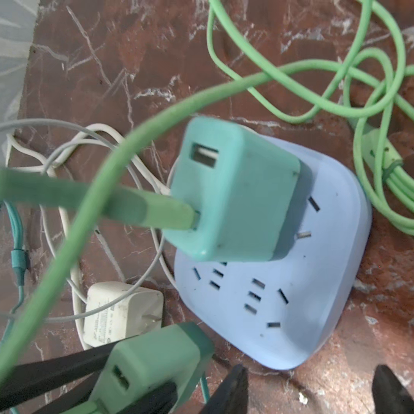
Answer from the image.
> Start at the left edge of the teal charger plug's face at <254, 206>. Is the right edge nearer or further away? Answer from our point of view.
further away
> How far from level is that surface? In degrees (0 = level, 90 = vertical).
84°
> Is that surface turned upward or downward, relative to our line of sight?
down
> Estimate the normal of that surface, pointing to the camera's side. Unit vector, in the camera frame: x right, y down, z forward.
(0.54, 0.33, -0.77)
